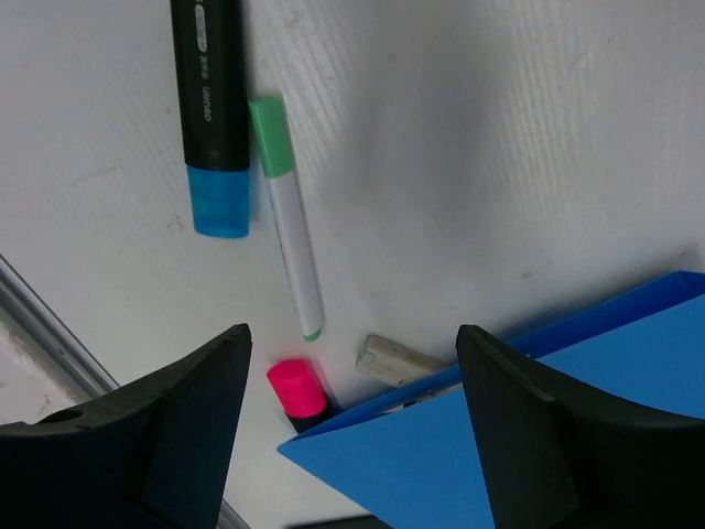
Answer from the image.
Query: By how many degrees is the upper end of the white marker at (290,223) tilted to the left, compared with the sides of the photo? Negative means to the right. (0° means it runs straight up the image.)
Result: 11
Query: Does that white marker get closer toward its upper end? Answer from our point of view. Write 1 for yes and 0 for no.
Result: 1
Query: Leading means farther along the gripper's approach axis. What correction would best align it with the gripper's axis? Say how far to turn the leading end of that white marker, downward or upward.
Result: Turn it down by 75°.
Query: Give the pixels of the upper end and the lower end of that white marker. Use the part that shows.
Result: (265,97) and (314,340)
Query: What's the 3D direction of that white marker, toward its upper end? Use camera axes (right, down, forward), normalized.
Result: (-0.10, -0.84, -0.54)
